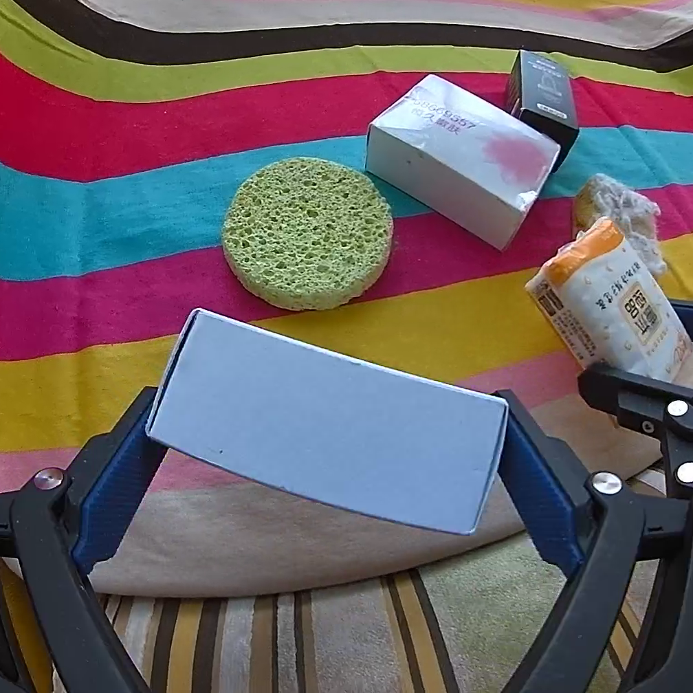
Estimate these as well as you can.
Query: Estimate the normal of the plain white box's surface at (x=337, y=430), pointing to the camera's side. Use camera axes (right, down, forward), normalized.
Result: x=0.06, y=-0.27, z=-0.96
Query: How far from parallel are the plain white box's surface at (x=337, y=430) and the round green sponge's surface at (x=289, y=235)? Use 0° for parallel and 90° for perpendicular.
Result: 5°
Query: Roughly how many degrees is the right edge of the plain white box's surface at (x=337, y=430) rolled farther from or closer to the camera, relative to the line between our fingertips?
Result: 0°
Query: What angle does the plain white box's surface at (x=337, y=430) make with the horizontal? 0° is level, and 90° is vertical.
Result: 5°
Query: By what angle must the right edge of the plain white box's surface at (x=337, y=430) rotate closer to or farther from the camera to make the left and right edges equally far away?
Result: turn it 2° closer to the camera
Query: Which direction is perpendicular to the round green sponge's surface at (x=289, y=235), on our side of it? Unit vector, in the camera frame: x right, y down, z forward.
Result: x=0.08, y=-0.34, z=-0.94
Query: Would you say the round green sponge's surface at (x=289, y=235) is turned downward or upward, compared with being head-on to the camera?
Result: upward
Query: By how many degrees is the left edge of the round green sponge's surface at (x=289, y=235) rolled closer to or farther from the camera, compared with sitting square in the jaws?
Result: 1° closer to the camera
